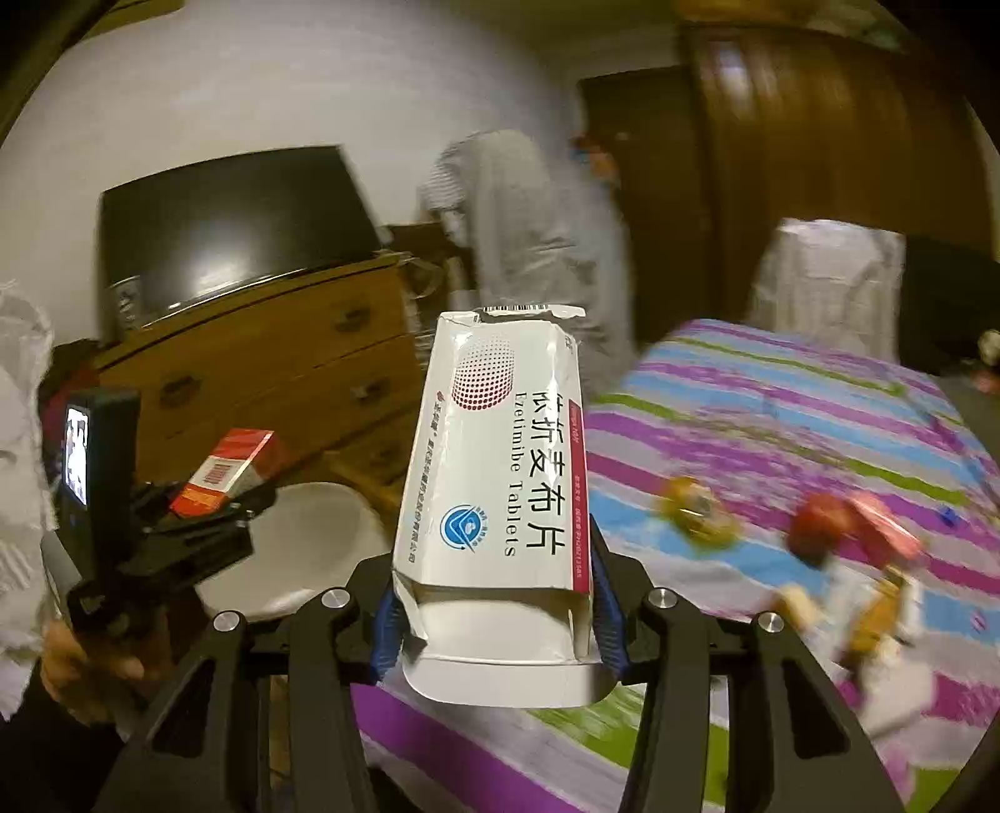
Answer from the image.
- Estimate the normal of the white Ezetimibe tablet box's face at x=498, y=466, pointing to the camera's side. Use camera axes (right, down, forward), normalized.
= (-0.15, -0.57, -0.81)
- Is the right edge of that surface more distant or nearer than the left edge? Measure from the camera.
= nearer
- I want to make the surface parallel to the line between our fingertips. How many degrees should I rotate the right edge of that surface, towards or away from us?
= turn it 9 deg away from us
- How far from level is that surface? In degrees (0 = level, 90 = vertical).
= 29 deg
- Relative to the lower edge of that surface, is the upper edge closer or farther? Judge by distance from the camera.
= farther
